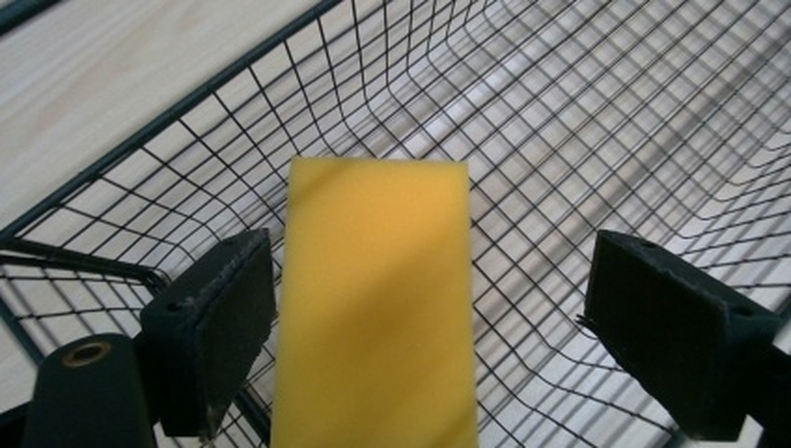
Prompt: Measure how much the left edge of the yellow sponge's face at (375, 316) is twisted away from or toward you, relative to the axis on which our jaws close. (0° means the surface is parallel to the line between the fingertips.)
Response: Toward me by 2 degrees

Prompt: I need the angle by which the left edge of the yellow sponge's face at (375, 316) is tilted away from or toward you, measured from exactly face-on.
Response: 0 degrees

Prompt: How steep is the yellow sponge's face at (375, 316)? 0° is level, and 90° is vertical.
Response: 3 degrees

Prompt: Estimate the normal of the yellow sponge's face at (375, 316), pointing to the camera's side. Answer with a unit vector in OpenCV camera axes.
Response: x=0.04, y=-0.26, z=-0.97

